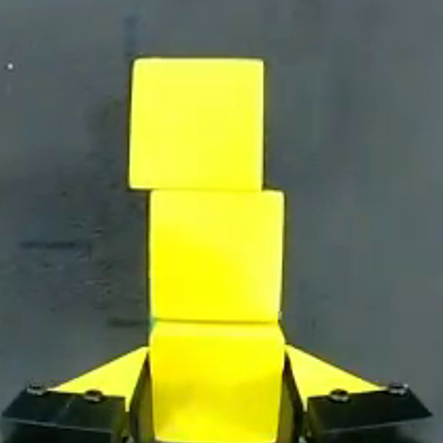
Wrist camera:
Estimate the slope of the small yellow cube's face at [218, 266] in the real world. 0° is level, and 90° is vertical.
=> 2°
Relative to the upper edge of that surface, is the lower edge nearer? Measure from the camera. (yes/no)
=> No
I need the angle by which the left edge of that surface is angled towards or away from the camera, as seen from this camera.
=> 2° away
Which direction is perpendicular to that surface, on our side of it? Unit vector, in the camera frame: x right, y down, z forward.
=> [-0.03, 0.12, -0.99]
